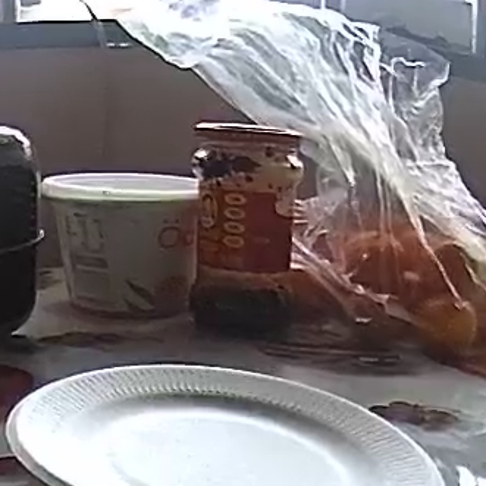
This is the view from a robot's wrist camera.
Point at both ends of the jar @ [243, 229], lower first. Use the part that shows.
[236, 334] and [249, 124]
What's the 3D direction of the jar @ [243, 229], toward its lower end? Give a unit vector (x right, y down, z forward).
x=-0.08, y=0.98, z=0.17
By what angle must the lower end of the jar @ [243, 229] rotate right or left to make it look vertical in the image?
turn it 3 deg right
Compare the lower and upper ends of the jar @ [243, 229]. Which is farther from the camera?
the lower end
